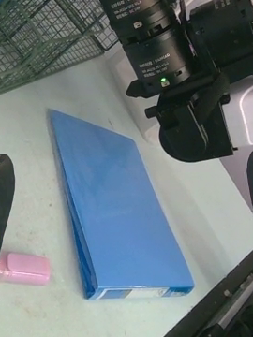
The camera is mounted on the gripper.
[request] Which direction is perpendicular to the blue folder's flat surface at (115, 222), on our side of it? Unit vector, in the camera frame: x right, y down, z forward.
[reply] x=0.68, y=-0.55, z=-0.49
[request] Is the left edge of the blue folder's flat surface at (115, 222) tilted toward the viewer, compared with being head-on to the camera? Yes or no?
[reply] Yes.
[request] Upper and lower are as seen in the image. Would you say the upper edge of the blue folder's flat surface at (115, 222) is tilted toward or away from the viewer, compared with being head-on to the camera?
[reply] Away from the viewer.
